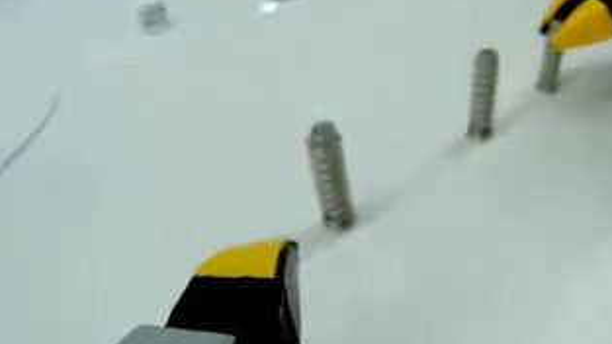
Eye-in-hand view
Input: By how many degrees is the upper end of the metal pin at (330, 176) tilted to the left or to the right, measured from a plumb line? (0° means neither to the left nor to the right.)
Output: 0°
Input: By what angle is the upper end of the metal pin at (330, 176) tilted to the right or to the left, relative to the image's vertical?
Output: To the left by 11°
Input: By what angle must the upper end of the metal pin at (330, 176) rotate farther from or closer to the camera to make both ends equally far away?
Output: Turn it farther from the camera by 43°
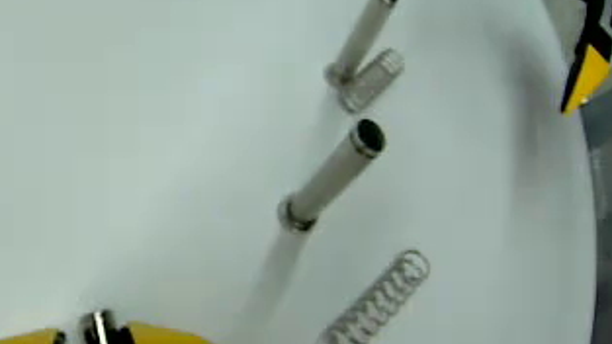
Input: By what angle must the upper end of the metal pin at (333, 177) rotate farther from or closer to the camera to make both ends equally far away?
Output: Turn it farther from the camera by 52°
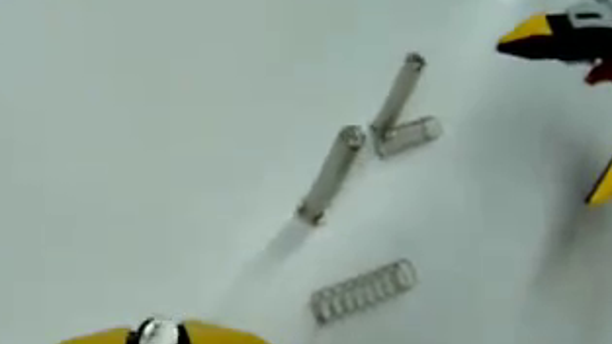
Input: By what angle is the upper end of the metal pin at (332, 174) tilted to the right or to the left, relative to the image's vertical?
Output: To the right by 29°
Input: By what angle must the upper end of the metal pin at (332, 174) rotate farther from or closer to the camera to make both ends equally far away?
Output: Turn it farther from the camera by 46°
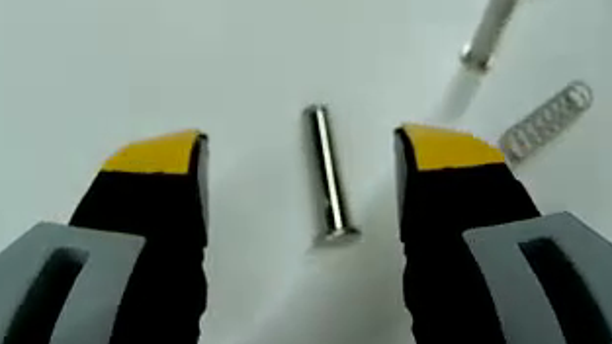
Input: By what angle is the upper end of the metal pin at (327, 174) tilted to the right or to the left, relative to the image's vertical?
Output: To the left by 10°
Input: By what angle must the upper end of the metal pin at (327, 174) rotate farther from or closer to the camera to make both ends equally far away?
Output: Turn it closer to the camera by 21°
